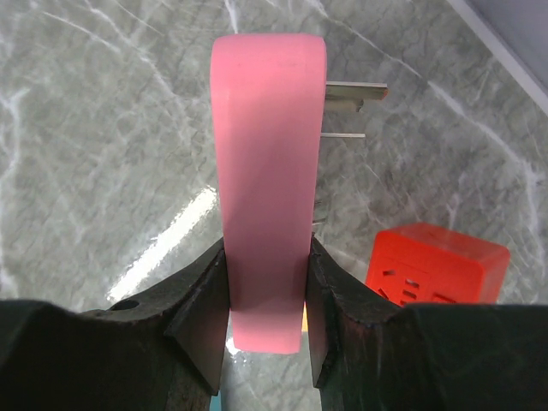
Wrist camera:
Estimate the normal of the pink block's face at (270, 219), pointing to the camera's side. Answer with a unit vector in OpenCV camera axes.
[-0.02, 0.62, -0.79]

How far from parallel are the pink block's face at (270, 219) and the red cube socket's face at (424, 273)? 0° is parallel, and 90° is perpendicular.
54 degrees

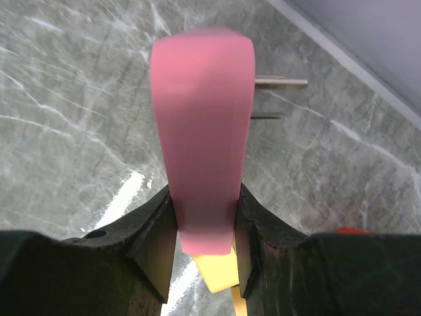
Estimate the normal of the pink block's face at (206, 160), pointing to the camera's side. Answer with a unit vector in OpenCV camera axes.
[0.02, 0.69, -0.72]

